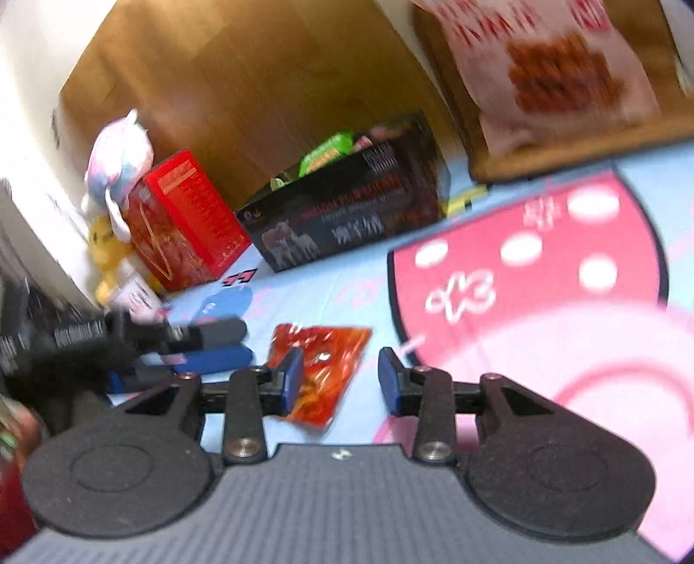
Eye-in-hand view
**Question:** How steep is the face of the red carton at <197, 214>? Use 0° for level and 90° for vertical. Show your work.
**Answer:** Normal (right, down, forward): [0.80, -0.12, -0.59]
Up: [-0.49, -0.73, -0.49]
Result: 89 degrees.

